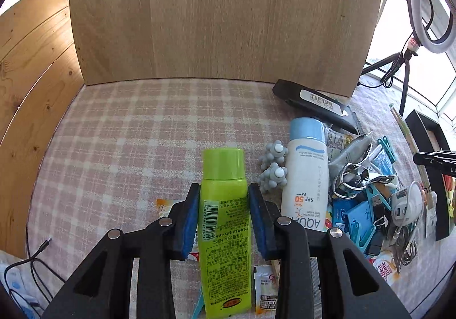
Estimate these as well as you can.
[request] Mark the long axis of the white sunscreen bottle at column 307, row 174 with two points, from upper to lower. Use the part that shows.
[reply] column 307, row 117 and column 301, row 231
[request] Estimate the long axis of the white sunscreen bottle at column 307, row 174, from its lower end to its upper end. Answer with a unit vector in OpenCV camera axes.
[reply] (0.21, -0.91, 0.36)
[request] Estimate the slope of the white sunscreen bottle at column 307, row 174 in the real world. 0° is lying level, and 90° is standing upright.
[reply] 6°
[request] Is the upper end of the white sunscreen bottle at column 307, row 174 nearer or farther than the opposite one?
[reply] farther
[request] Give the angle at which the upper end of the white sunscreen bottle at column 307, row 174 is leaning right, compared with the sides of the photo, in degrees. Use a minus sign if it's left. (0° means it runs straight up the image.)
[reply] 3
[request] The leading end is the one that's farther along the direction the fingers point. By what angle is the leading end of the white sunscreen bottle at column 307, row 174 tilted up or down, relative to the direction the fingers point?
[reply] 48° up
